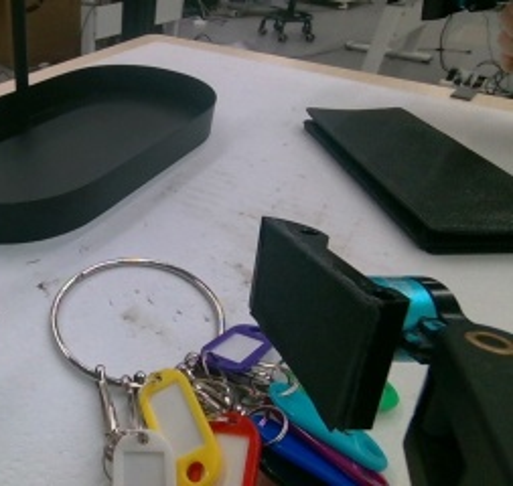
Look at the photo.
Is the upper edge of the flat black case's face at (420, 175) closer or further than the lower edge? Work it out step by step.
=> Normal (right, down, forward): [0.22, -0.78, -0.58]
Result: further
